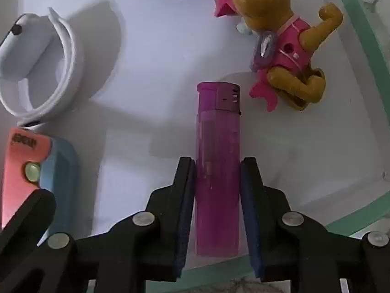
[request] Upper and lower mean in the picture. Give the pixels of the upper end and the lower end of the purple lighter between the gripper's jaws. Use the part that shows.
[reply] (220, 81) and (214, 256)
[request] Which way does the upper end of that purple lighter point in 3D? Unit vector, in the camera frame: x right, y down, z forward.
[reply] x=0.04, y=-1.00, z=0.02
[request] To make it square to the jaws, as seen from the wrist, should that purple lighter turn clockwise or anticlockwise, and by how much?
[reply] turn it 2° anticlockwise
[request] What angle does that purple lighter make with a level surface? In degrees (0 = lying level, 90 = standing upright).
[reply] 0°
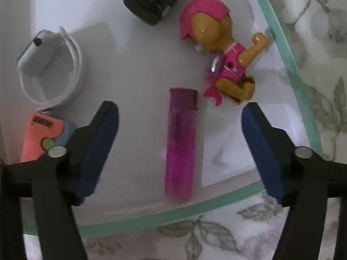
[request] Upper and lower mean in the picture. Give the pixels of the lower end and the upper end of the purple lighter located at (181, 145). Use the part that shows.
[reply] (177, 202) and (184, 88)
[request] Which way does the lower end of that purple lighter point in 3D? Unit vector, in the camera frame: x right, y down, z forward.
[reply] x=-0.07, y=1.00, z=0.05
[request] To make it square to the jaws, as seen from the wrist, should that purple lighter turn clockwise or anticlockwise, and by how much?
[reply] turn it 4° anticlockwise
